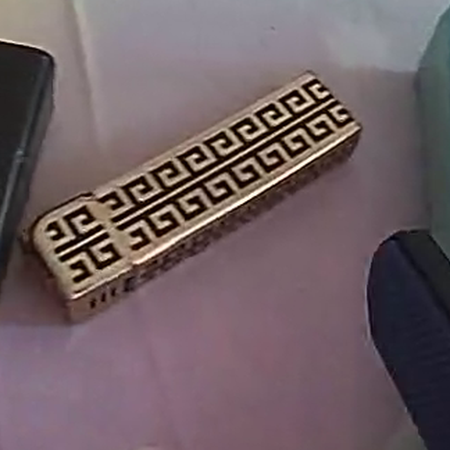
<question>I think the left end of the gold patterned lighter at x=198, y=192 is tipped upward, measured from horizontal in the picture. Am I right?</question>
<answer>no</answer>
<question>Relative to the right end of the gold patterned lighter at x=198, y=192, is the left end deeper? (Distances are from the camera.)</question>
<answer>no</answer>
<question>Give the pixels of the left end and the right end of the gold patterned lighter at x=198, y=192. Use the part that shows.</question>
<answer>x=48, y=278 and x=345, y=101</answer>
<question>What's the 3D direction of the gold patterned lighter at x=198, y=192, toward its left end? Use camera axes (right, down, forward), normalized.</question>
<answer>[-0.79, 0.49, -0.37]</answer>
